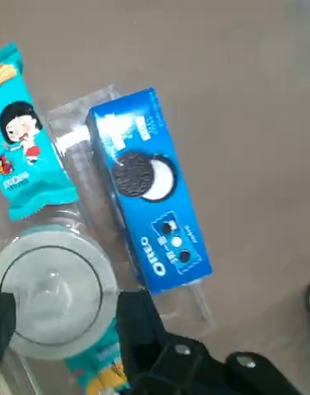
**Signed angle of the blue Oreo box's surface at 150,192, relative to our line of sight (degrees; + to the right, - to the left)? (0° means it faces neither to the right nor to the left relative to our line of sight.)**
14

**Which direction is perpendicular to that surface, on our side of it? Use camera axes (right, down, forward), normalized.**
x=0.25, y=0.03, z=-0.97

